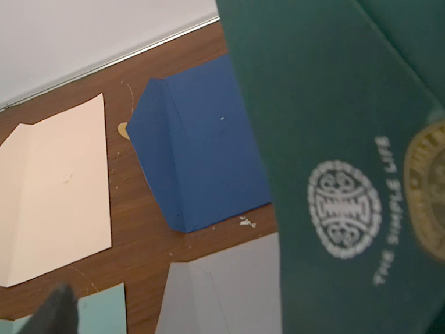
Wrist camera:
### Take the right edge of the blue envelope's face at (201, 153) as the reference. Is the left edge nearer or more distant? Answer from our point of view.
more distant

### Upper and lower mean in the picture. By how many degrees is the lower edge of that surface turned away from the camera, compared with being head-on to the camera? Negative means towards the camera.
-37

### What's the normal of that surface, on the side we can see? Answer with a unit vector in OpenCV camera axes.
x=-0.24, y=-0.56, z=-0.79

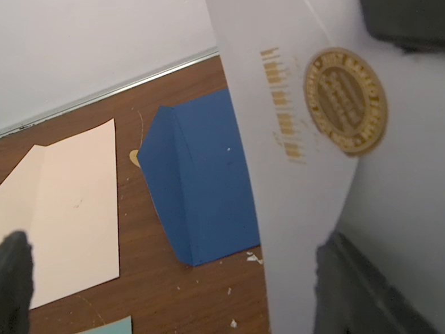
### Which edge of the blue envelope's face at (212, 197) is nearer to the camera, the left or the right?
right

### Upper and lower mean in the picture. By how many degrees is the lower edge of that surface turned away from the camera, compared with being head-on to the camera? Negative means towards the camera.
-36

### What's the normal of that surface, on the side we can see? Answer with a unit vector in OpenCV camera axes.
x=-0.20, y=-0.62, z=-0.76

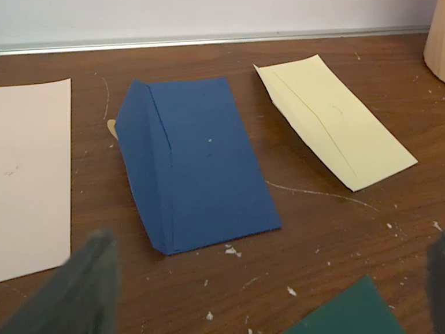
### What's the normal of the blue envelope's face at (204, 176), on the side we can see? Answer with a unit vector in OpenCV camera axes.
x=0.12, y=-0.64, z=-0.76

